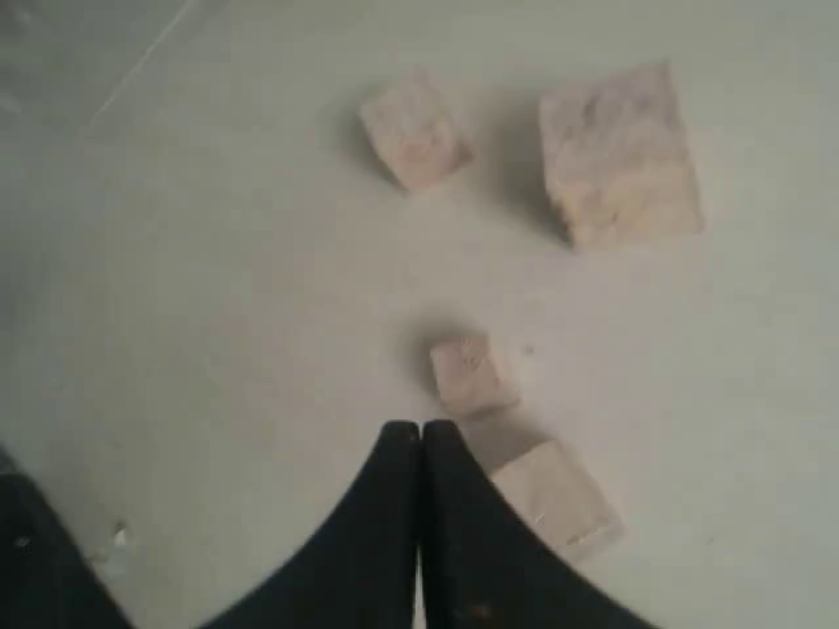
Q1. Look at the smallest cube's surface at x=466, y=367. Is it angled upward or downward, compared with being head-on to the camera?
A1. Up

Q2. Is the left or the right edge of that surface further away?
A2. Left

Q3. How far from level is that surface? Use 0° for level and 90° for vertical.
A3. 1°

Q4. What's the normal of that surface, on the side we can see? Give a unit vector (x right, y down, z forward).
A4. [-0.47, -0.36, -0.81]

